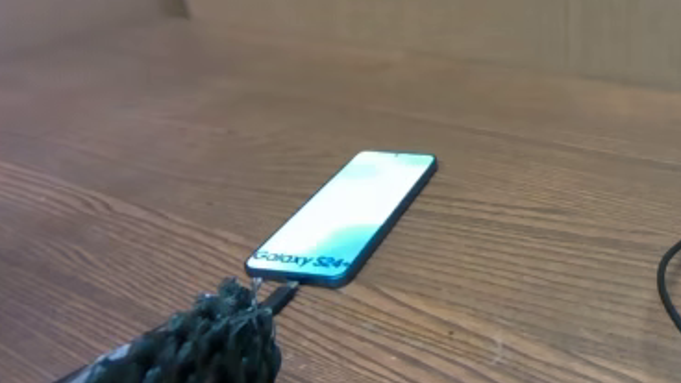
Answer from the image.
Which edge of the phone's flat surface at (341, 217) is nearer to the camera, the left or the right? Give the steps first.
Normal (right, down, forward): (-0.23, -0.84, -0.49)
Result: Right
